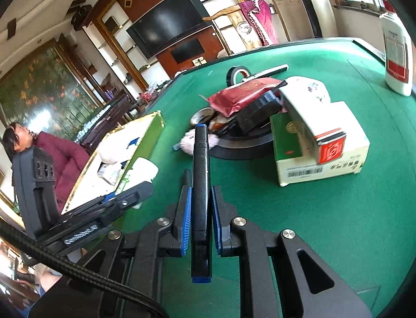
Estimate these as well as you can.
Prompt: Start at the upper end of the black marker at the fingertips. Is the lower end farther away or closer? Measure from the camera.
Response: closer

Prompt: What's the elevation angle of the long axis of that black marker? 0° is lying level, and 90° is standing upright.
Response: 8 deg

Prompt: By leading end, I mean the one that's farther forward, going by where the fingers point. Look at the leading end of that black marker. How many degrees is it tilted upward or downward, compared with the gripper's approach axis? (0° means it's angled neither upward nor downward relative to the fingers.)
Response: up by 37 deg

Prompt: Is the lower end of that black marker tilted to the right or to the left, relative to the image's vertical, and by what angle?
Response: 0 deg

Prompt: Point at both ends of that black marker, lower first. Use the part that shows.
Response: column 201, row 282 and column 201, row 124

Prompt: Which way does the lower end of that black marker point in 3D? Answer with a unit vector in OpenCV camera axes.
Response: [0.03, 0.82, -0.58]

